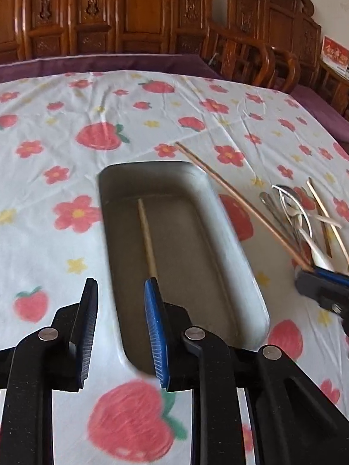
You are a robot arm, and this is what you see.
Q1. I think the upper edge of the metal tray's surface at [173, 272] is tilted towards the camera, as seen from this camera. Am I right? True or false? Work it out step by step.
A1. Normal (right, down, forward): [0.22, -0.55, -0.80]
Result: False

